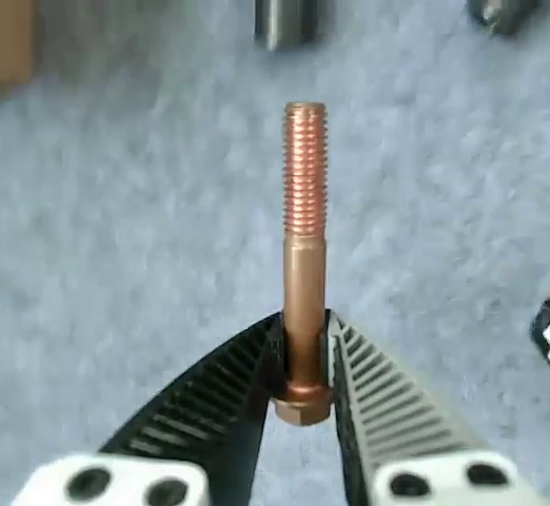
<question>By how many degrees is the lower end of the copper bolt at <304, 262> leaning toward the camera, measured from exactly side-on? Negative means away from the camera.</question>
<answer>-16</answer>
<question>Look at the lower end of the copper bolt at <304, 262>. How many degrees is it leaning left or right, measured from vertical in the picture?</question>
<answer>0°</answer>
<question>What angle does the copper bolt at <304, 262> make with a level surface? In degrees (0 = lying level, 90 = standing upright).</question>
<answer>10°</answer>
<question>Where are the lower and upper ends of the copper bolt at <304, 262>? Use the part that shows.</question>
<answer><303, 424> and <305, 102></answer>
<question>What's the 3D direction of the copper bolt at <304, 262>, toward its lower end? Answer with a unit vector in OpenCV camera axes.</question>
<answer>x=0.01, y=0.97, z=0.23</answer>
